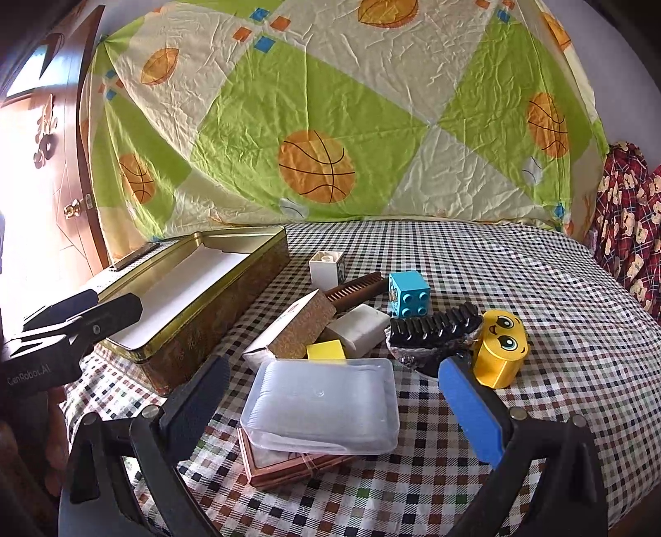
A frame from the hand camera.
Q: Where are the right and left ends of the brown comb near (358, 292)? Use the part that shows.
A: (388, 278) and (328, 305)
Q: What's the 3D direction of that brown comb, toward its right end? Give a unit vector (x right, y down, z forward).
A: (0.83, -0.30, 0.47)
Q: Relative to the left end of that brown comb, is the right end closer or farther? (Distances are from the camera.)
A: farther
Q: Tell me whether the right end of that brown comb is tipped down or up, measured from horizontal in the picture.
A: up
